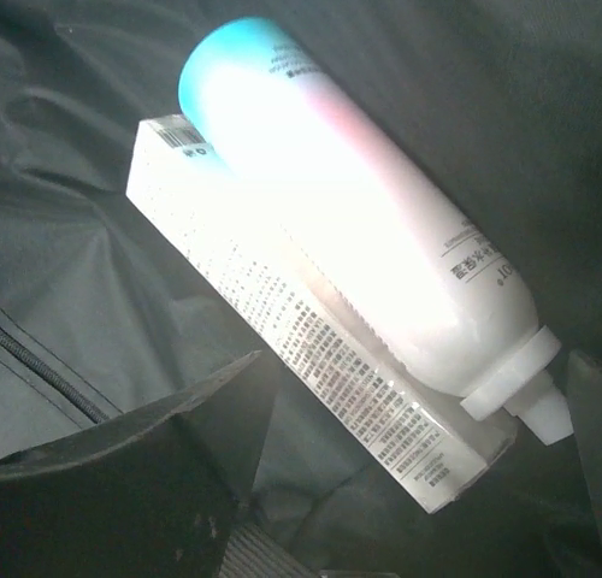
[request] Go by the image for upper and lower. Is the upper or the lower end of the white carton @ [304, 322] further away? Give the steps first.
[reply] Ends: upper [128, 133]; lower [465, 494]
Axis, lower to upper (right, down, forward): [-0.63, -0.68, 0.36]
Result: The upper end.
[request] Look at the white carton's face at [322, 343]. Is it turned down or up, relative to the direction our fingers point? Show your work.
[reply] Normal (right, down, forward): [-0.65, 0.23, -0.73]
Fingers: [0.14, -0.76, 0.64]
Result: Up.
